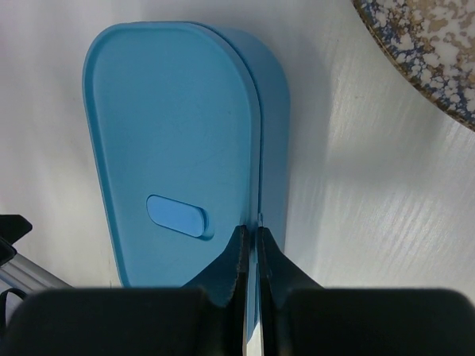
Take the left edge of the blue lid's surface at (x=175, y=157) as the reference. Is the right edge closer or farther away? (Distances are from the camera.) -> Closer
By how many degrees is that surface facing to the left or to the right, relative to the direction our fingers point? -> 30 deg left
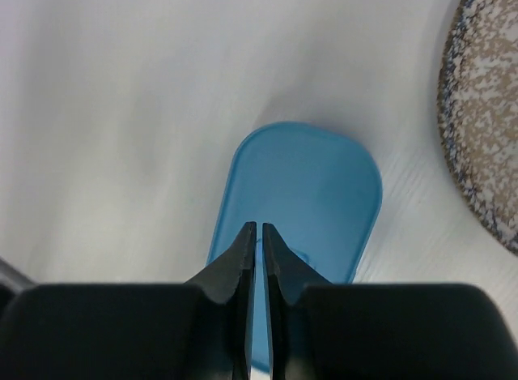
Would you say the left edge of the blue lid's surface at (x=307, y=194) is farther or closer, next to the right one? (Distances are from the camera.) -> Farther
